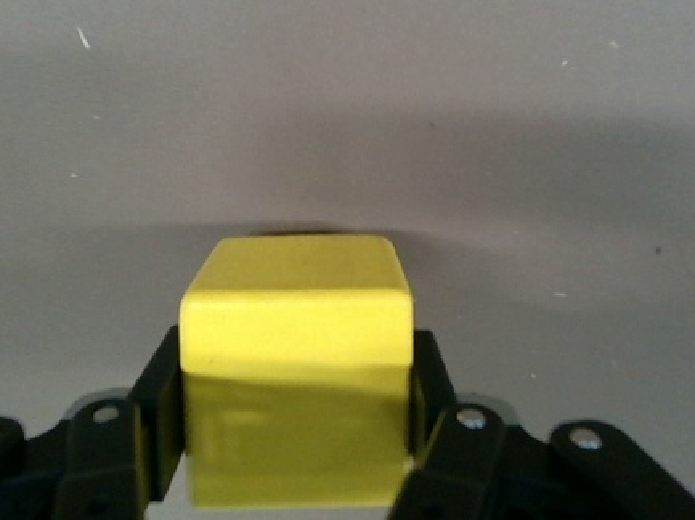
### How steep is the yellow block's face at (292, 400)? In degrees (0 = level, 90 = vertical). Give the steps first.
Normal (right, down, forward): (0.04, 0.23, -0.97)
Up: (-0.01, 0.41, -0.91)
Result: 11°

